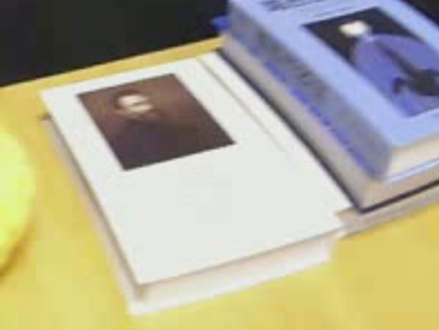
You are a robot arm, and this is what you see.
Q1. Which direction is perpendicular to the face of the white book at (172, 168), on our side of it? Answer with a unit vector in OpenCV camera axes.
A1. [0.07, -0.80, -0.60]

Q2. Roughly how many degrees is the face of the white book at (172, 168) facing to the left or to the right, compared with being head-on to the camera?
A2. To the right by 3 degrees.

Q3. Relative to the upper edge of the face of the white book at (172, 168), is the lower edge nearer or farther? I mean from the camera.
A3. Nearer.

